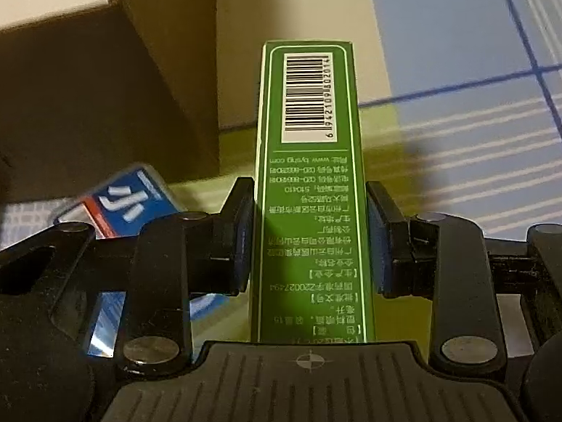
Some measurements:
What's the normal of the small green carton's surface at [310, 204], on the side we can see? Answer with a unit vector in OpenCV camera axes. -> x=-0.06, y=-0.44, z=-0.89
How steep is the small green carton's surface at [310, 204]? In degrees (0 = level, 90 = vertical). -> 8°
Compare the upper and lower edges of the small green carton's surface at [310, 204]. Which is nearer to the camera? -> The lower edge
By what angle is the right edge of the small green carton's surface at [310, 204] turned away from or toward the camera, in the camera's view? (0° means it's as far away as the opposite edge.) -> 1° toward the camera
